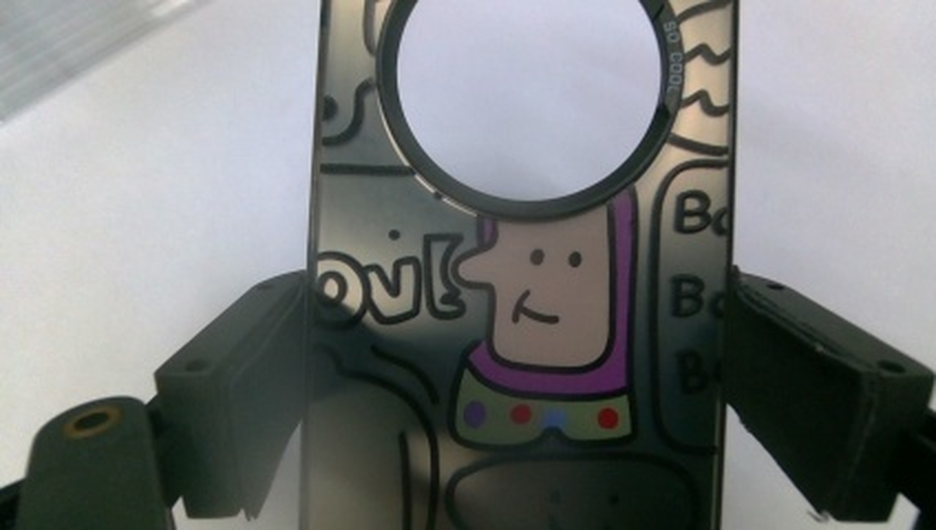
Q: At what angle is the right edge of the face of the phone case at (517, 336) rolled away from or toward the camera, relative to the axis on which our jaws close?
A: toward the camera by 1°
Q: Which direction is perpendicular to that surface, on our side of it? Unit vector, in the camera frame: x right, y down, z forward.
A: x=-0.02, y=0.02, z=-1.00
